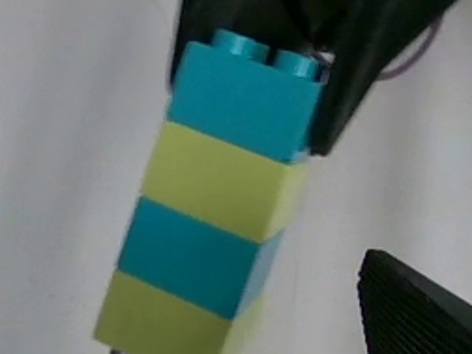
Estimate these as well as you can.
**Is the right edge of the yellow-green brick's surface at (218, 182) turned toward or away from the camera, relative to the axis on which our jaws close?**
toward

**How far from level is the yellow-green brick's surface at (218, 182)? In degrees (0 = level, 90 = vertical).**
58 deg

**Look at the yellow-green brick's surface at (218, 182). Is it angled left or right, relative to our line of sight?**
left

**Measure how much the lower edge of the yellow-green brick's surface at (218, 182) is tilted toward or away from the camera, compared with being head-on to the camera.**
5 deg away

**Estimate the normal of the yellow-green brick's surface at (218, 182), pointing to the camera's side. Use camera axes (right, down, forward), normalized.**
x=-0.18, y=0.07, z=-0.98

